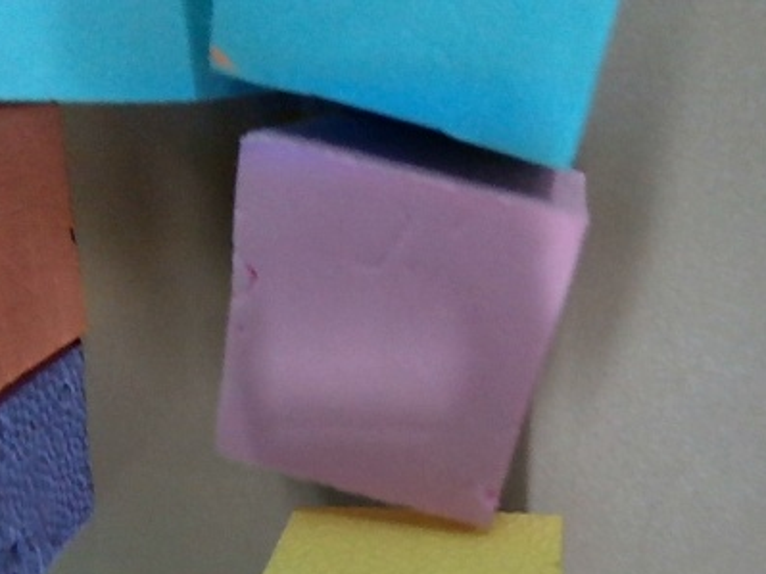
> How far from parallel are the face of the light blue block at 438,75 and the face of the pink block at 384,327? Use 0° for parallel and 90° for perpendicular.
1 degree
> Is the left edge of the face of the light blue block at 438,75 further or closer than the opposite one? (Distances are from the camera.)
Further
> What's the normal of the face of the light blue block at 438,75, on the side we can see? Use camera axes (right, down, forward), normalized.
[-0.23, 0.26, -0.94]
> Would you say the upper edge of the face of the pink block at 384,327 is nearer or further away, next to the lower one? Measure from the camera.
Nearer
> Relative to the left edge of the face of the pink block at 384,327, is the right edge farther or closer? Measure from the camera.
Closer
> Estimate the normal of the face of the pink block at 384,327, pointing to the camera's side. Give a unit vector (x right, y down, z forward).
[-0.20, 0.27, -0.94]
